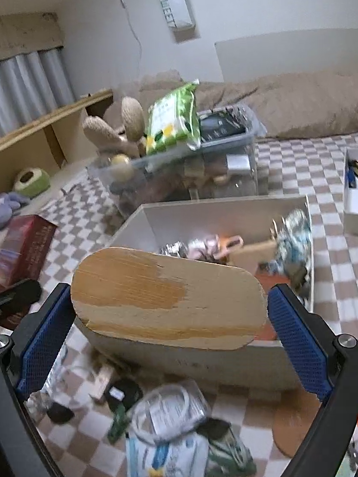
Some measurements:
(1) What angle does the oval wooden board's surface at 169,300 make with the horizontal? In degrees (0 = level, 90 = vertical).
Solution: 51 deg
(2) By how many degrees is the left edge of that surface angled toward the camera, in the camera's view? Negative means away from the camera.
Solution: 7
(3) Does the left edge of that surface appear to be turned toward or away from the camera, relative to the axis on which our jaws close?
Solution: toward
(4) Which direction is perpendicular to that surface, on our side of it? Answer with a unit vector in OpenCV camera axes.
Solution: (0.16, -0.14, -0.98)
